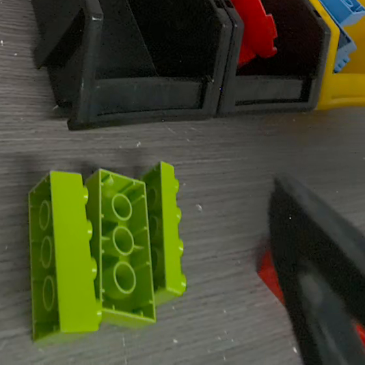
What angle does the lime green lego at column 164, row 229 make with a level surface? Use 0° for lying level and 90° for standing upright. 5°
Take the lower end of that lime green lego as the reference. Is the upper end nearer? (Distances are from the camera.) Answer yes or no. No
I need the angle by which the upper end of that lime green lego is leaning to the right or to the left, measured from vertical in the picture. To the left by 4°
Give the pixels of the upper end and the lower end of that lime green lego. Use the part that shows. column 159, row 162 and column 170, row 305
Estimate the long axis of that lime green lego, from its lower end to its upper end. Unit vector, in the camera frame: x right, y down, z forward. x=-0.05, y=-0.84, z=0.54
